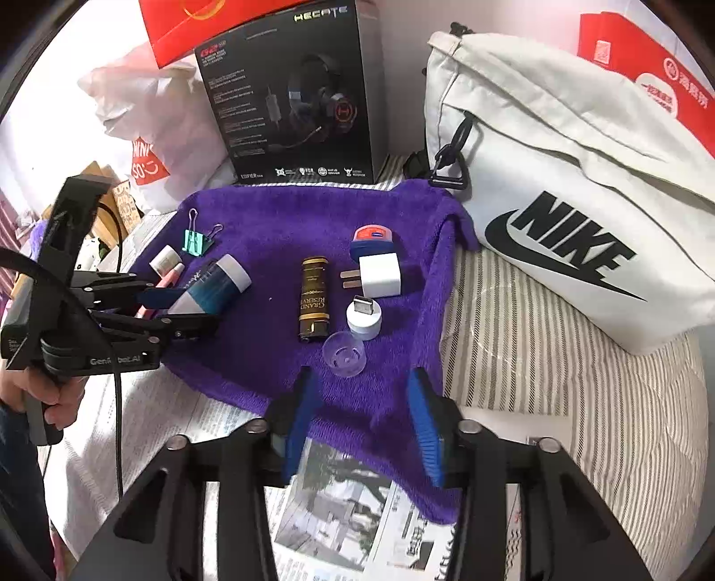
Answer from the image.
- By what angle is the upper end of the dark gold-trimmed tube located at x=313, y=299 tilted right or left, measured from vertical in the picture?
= 0 deg
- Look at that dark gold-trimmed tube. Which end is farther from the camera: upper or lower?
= The upper end
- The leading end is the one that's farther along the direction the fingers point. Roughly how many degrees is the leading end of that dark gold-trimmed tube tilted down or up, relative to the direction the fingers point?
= 41 deg up
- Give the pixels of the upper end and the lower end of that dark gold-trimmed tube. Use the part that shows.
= x=314, y=256 and x=314, y=341
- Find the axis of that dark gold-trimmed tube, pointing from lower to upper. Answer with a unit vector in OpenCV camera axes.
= (-0.09, -0.80, 0.60)
